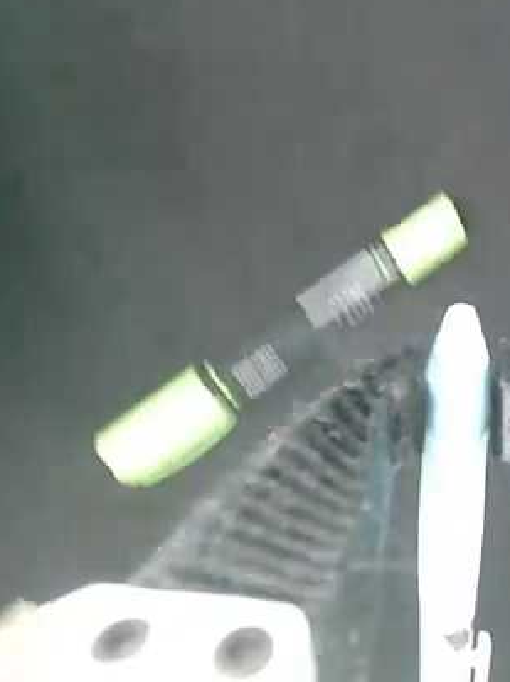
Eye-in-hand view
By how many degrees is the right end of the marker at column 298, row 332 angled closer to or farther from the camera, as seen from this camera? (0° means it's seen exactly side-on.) closer by 13 deg
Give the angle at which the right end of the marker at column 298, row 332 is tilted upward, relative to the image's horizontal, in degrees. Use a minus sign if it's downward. 38
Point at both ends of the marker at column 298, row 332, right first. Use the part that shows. column 456, row 208 and column 115, row 476
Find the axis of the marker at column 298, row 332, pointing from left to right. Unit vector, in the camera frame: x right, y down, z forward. (0.75, -0.61, -0.25)
